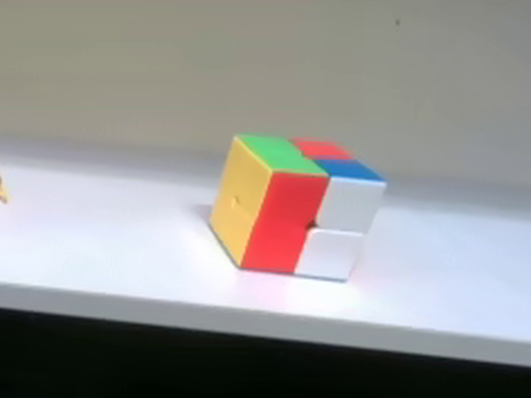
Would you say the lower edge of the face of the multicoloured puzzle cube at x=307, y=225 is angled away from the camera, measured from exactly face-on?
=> Yes
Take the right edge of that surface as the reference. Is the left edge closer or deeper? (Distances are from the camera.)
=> Closer
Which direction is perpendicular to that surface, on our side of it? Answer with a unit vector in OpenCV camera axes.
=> (0.31, 0.41, -0.86)
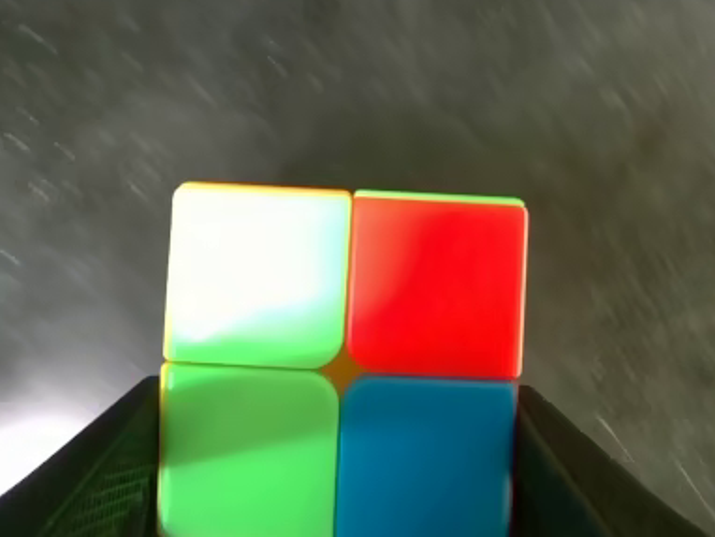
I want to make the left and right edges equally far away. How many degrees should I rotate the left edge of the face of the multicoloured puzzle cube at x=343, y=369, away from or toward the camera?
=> Turn it toward the camera by 1 degree
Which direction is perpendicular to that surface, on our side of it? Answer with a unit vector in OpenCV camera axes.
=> (0.00, 0.02, -1.00)
